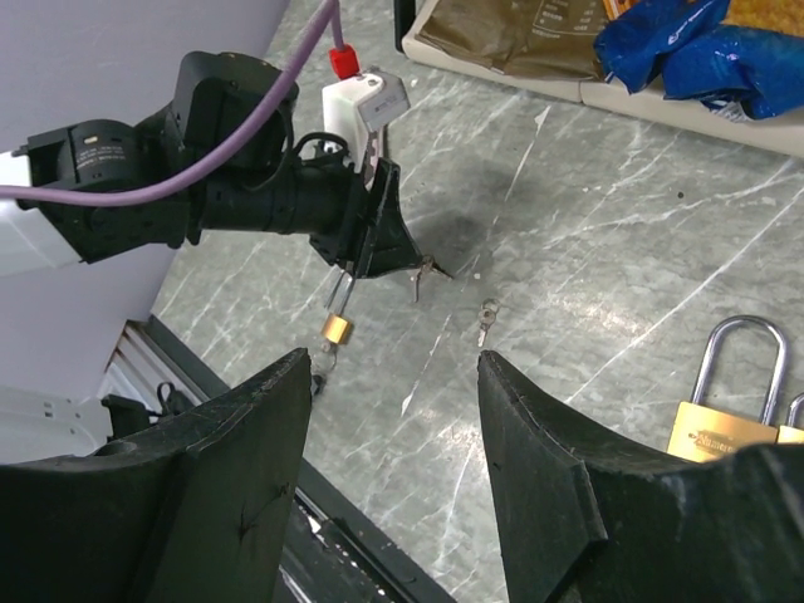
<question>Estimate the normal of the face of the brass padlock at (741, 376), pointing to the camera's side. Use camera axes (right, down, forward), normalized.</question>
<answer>(-0.56, -0.22, -0.80)</answer>
